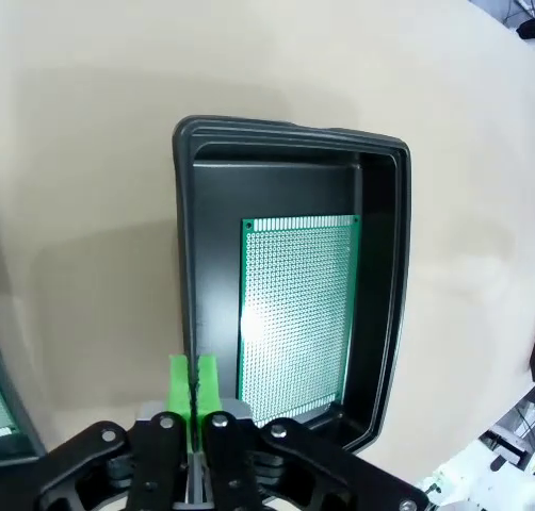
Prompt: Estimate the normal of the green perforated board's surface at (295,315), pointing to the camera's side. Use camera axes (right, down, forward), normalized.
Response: x=0.50, y=0.22, z=-0.84

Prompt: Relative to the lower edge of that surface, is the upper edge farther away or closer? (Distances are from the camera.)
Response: closer

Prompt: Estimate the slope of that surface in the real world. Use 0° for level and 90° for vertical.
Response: 1°

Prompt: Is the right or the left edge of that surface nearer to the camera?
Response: left

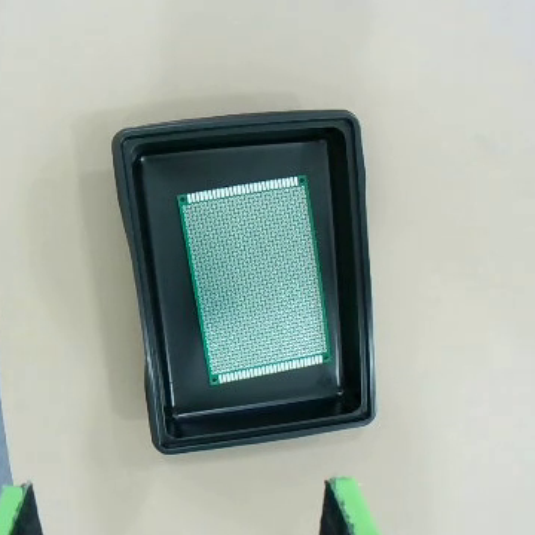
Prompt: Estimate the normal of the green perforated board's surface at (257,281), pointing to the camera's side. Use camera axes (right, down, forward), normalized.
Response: x=0.20, y=0.11, z=-0.97

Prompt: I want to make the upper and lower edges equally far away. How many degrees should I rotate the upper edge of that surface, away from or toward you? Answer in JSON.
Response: {"turn": "away", "degrees": 8}

